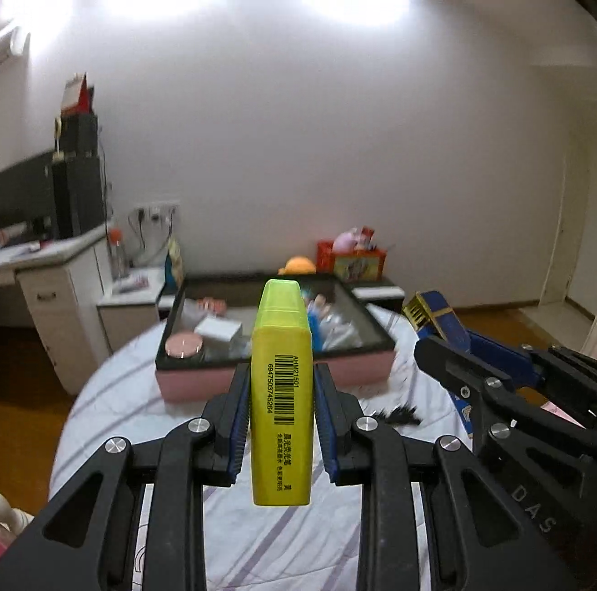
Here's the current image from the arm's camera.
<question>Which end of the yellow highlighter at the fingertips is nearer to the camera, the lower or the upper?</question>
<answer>lower</answer>
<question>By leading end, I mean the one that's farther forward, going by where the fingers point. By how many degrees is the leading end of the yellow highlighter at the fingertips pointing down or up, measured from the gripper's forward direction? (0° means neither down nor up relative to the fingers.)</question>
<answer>up by 44°</answer>
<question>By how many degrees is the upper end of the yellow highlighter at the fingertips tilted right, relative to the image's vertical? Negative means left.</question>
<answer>-1</answer>
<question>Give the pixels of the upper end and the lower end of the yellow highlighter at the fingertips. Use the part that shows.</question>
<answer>(279, 279) and (283, 507)</answer>
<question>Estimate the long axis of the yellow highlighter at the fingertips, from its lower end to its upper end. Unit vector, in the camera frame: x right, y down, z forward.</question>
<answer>(-0.05, -0.85, 0.52)</answer>
